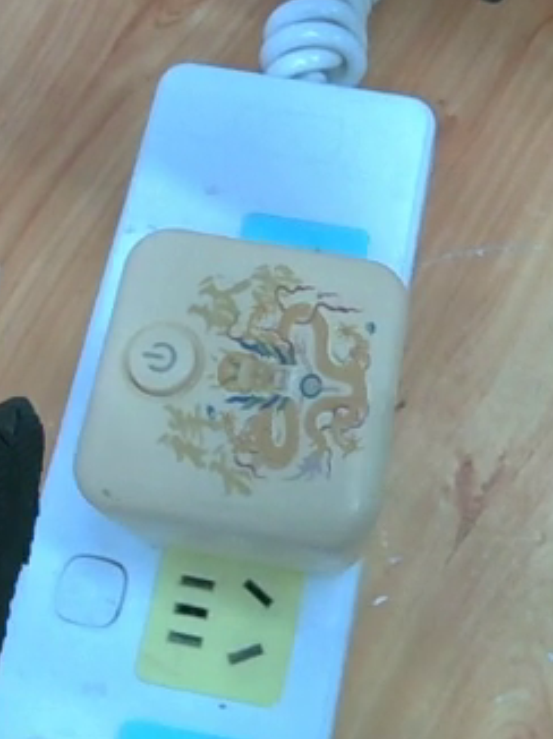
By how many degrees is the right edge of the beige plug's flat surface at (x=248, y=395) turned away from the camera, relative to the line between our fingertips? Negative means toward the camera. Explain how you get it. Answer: Normal (right, down, forward): [-0.05, -0.26, -0.97]
Line between the fingertips: [1.00, 0.02, -0.06]
Result: 0
